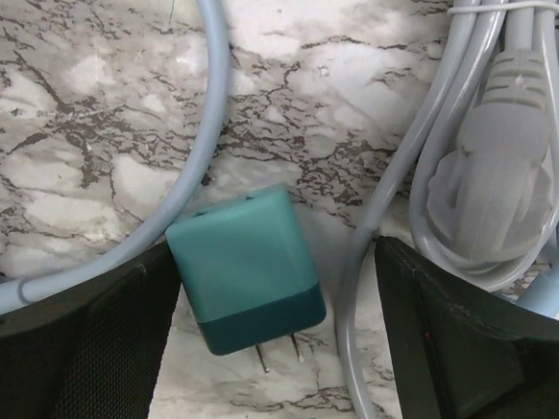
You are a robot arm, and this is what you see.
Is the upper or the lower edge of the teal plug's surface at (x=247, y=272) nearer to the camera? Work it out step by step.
Normal (right, down, forward): x=-0.01, y=0.18, z=-0.98
Result: upper

